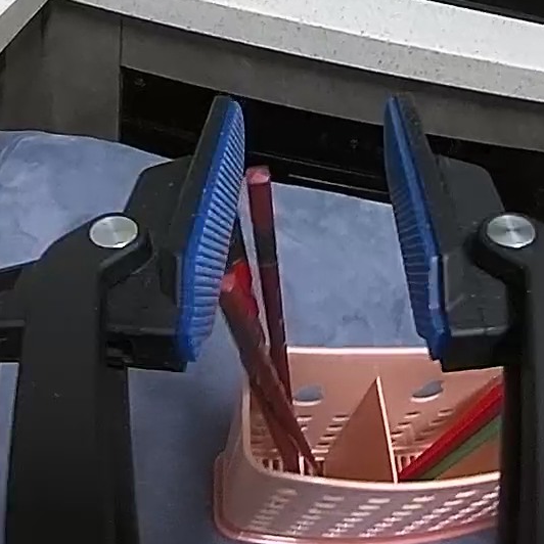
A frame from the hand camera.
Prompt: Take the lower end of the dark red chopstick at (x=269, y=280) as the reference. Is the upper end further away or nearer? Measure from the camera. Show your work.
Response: Ends: upper (x=257, y=166); lower (x=283, y=391)
Axis, lower to upper (right, down, forward): [-0.06, -0.67, -0.74]
Result: nearer

